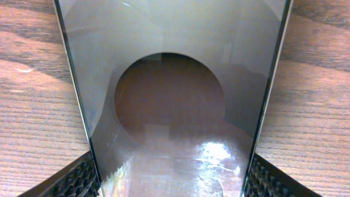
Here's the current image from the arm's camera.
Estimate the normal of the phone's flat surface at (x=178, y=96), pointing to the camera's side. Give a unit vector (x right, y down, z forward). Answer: x=-0.03, y=0.39, z=-0.92
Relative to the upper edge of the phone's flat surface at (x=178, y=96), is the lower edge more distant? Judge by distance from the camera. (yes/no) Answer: yes
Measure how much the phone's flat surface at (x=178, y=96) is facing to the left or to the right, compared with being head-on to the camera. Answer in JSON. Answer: {"direction": "left", "degrees": 1}
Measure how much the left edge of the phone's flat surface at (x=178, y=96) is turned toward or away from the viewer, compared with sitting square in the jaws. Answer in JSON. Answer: {"direction": "away", "degrees": 1}
